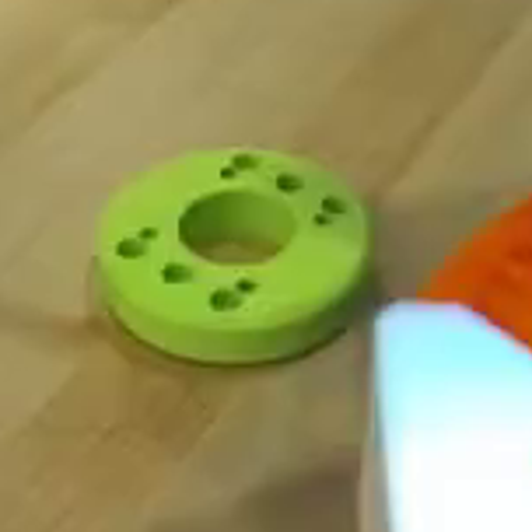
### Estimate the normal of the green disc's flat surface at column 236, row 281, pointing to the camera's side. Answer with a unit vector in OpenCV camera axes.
[-0.01, -0.74, -0.67]

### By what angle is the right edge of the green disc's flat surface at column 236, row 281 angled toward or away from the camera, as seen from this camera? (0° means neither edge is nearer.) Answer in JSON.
{"direction": "toward", "degrees": 2}

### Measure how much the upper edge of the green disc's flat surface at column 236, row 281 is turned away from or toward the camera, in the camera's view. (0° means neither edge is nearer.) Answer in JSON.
{"direction": "away", "degrees": 47}

